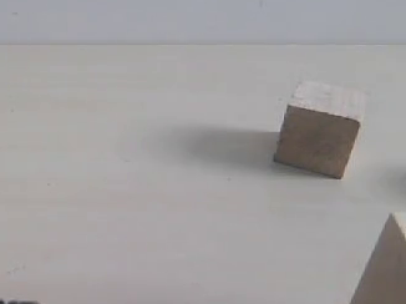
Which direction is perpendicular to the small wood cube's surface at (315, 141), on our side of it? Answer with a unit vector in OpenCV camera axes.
[-0.29, 0.47, -0.83]
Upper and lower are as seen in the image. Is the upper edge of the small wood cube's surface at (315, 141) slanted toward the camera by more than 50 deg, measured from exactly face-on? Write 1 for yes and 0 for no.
0
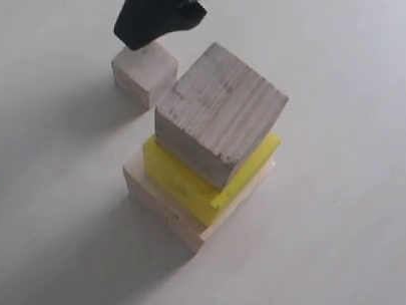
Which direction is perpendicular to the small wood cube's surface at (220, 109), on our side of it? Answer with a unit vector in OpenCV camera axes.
[0.07, -0.33, -0.94]
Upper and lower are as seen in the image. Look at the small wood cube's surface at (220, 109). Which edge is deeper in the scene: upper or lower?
upper
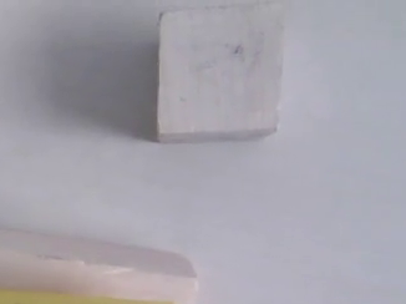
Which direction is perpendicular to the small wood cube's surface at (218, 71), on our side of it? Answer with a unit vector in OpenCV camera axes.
[0.02, -0.08, -1.00]
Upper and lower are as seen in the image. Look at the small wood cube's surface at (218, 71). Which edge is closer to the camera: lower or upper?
lower
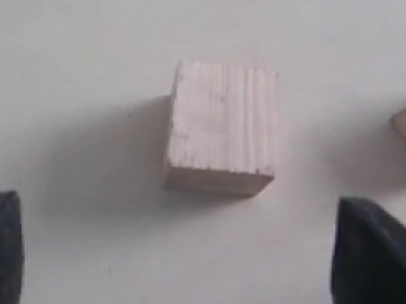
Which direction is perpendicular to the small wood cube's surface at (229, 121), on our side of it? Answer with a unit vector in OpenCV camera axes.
[0.14, -0.27, -0.95]
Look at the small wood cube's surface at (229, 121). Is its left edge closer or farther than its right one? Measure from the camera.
closer
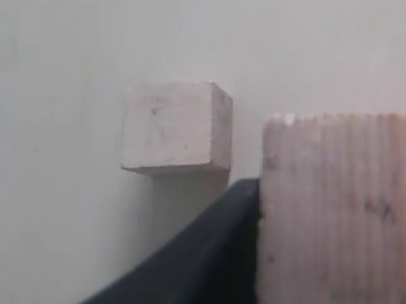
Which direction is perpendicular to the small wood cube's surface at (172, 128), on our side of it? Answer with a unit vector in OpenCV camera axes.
[-0.28, -0.13, -0.95]
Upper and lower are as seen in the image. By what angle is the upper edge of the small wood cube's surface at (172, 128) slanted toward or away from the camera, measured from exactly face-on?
10 deg away
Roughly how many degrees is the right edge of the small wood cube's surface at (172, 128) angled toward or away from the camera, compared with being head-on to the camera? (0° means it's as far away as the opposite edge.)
19 deg toward
